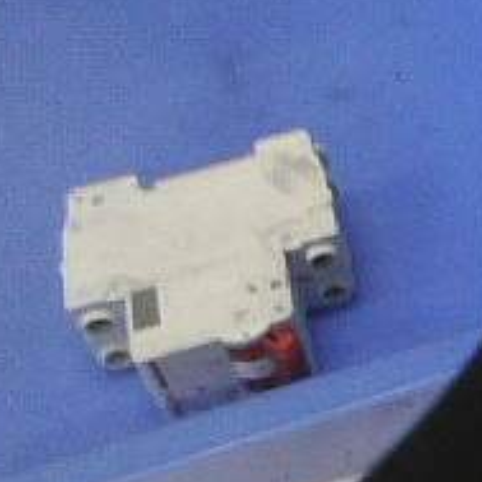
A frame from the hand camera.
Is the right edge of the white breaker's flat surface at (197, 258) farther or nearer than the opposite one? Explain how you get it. Normal (right, down, forward): (-0.22, -0.55, -0.81)
Result: nearer
